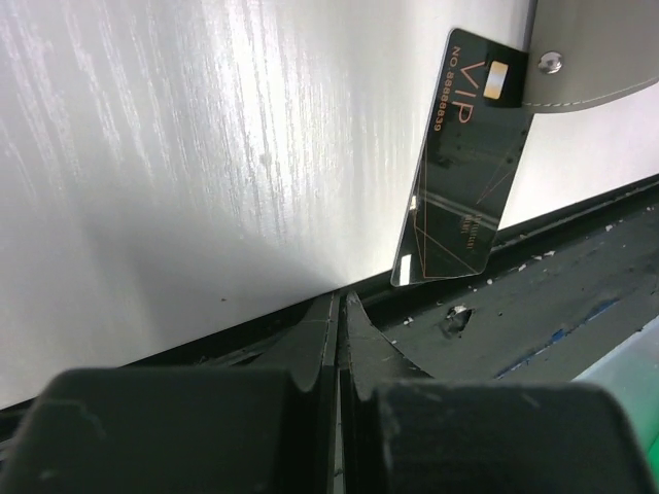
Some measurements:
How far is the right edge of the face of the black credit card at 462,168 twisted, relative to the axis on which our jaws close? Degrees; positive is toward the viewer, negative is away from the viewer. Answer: -32
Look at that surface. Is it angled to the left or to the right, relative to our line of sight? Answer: right
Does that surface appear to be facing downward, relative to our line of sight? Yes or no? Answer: yes
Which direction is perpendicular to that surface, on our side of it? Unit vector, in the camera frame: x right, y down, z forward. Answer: [0.51, 0.40, -0.76]
